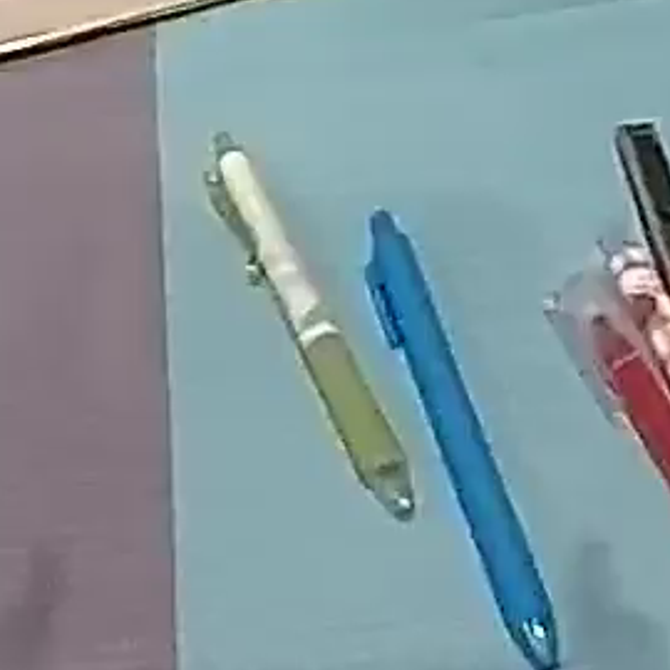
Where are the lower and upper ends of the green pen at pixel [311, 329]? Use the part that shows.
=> [412, 516] and [213, 139]
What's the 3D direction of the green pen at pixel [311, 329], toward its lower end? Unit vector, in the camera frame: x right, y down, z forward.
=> x=0.38, y=0.73, z=-0.56
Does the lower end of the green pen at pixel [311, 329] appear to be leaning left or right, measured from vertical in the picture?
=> right
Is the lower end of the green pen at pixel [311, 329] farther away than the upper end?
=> no
